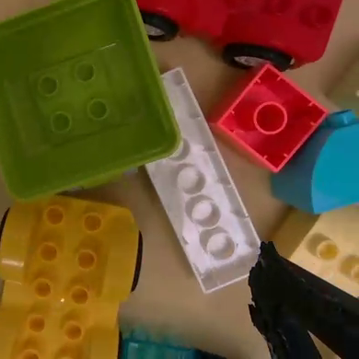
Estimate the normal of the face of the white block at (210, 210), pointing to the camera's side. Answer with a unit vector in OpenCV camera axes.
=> x=0.17, y=0.19, z=-0.97
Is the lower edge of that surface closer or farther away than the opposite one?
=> Farther away
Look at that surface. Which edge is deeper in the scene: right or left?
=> Right
